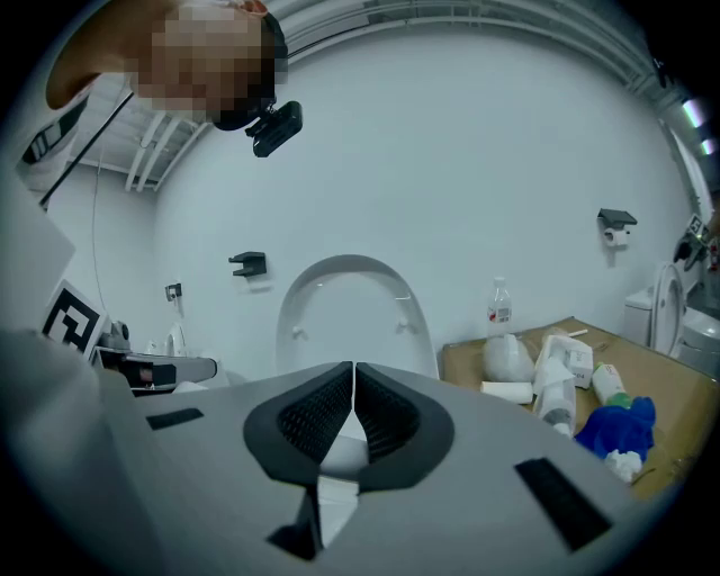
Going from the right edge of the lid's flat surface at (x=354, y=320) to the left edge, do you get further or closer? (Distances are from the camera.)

further

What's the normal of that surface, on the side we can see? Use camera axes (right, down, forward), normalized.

x=-0.21, y=-0.09, z=-0.97

